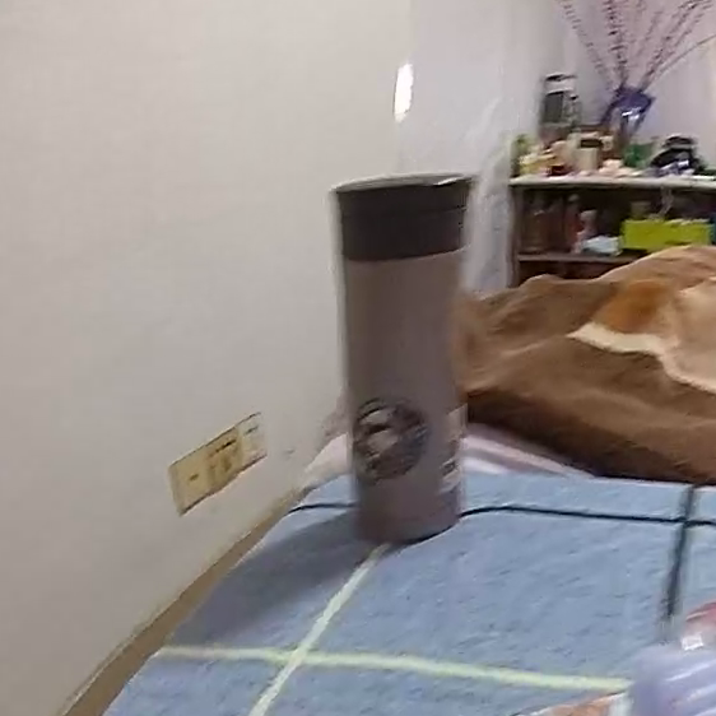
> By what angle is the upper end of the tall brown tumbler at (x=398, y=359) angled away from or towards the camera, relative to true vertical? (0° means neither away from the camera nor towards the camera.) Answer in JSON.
{"direction": "towards", "degrees": 1}
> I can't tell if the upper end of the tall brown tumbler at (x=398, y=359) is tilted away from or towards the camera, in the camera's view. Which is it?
Towards.
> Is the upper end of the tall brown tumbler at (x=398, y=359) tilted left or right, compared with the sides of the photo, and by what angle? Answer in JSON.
{"direction": "none", "degrees": 0}
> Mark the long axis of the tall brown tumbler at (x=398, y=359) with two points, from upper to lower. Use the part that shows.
(x=405, y=175) and (x=406, y=544)
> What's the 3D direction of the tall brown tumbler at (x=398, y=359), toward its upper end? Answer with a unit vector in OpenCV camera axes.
[-0.08, -0.97, -0.22]
